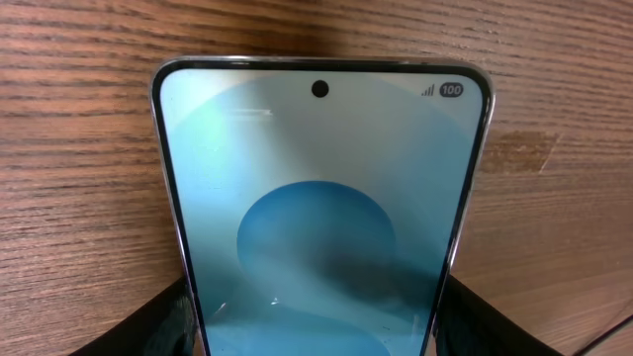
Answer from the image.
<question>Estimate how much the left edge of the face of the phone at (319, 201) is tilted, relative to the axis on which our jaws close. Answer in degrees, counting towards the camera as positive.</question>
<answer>3</answer>
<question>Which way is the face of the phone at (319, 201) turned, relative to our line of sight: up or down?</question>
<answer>Down</answer>
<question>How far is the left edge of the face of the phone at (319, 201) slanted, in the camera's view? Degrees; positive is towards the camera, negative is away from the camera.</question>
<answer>4</answer>
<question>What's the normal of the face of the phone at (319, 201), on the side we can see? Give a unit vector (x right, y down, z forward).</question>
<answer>(0.05, 0.41, -0.91)</answer>
